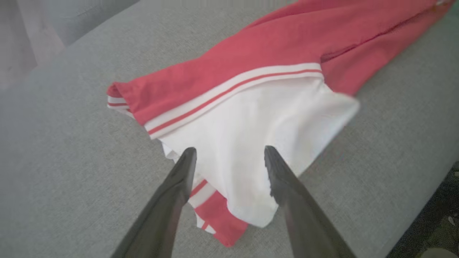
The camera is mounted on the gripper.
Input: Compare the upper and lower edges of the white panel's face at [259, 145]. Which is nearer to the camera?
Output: The lower edge
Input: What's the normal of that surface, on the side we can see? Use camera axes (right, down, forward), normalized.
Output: (-0.09, -0.23, -0.97)
